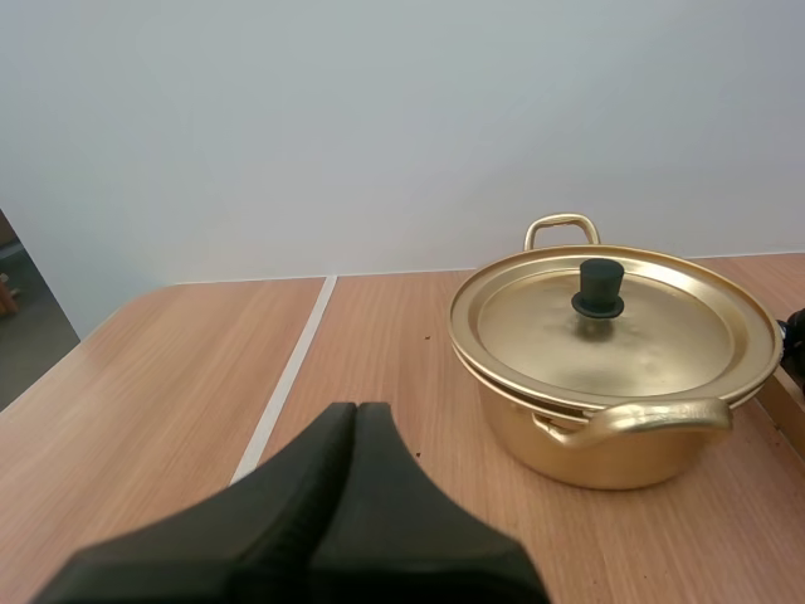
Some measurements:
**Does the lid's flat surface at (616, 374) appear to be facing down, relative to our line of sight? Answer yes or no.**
no

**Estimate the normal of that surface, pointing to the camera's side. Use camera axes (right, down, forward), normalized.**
(-0.12, -0.87, -0.47)

